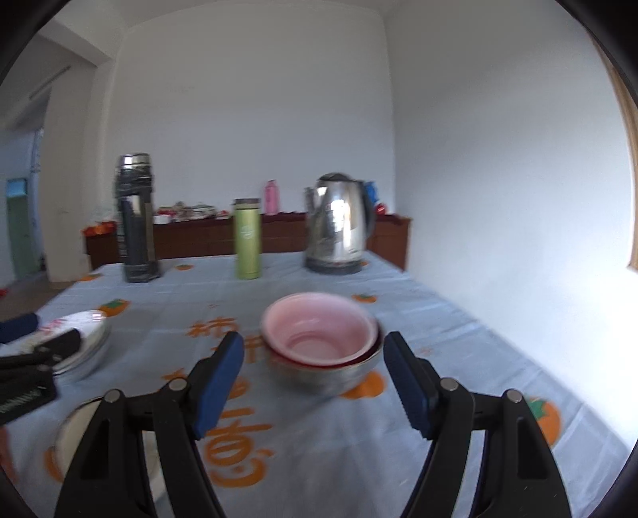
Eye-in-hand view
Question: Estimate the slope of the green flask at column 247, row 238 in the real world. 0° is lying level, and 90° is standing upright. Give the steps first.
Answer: Ends: upper column 247, row 198; lower column 249, row 278
Axis, lower to upper (right, down, forward): x=0.04, y=-0.97, z=-0.23
Up: x=0.02, y=-0.96, z=-0.28
Result: 87 degrees

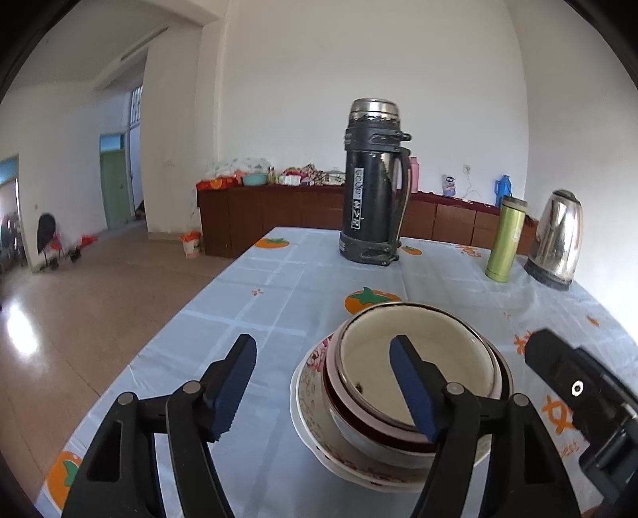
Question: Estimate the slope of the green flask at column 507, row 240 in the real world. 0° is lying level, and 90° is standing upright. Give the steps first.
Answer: Ends: upper column 516, row 198; lower column 495, row 281
Axis, lower to upper (right, down, forward): x=0.06, y=-0.93, z=-0.35
Up: x=0.02, y=-0.92, z=-0.39
Result: 87 degrees

